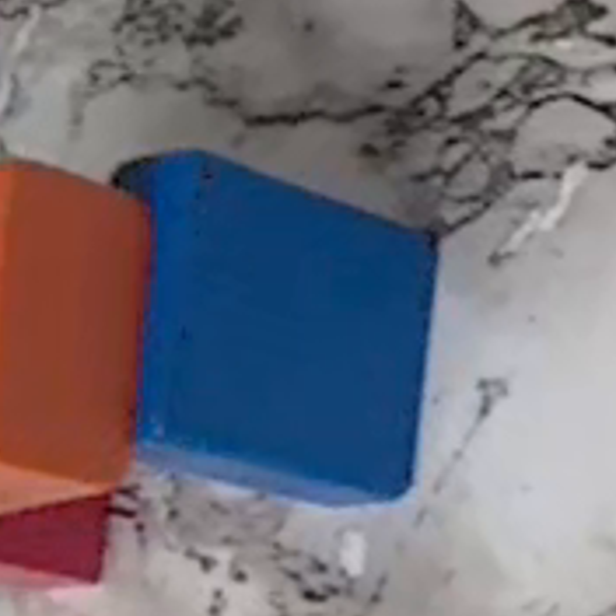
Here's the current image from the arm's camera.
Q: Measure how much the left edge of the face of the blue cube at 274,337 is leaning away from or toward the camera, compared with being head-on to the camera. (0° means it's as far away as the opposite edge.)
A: 31° toward the camera
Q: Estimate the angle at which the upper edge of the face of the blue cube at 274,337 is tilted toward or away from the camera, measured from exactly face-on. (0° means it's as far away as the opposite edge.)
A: 7° away from the camera
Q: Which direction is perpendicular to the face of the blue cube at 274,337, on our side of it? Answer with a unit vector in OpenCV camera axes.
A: (0.53, -0.10, -0.84)
